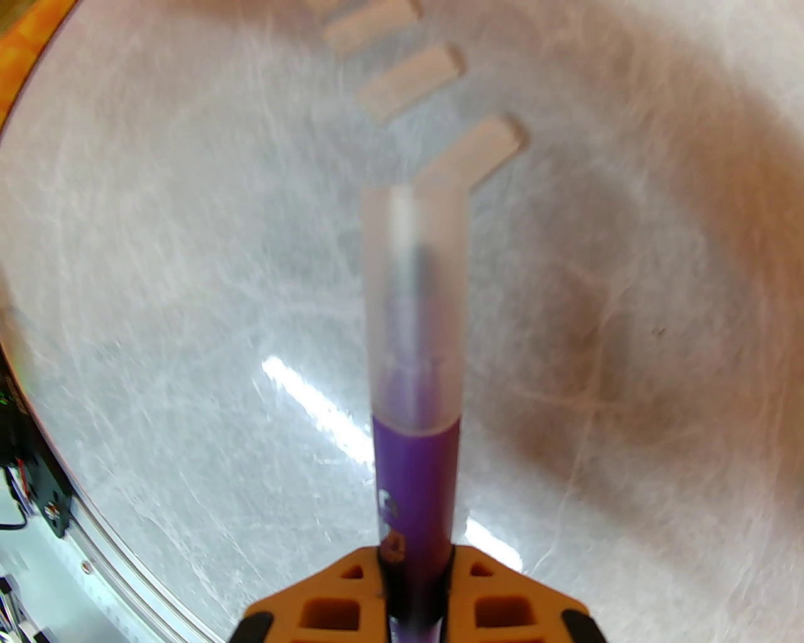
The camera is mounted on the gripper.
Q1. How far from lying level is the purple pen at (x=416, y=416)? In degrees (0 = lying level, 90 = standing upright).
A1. 7 degrees

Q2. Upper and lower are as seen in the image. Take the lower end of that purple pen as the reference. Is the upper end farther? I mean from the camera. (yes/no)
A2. no

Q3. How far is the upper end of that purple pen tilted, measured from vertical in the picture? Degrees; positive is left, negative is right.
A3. 1

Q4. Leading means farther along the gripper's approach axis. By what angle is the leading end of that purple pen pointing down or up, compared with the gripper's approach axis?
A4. 75 degrees up

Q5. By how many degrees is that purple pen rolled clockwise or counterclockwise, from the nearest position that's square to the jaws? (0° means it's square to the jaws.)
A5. 1 degree counterclockwise

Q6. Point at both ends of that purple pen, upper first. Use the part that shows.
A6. (x=412, y=185) and (x=418, y=640)

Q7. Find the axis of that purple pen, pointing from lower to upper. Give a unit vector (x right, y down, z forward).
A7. [-0.02, -0.99, -0.15]

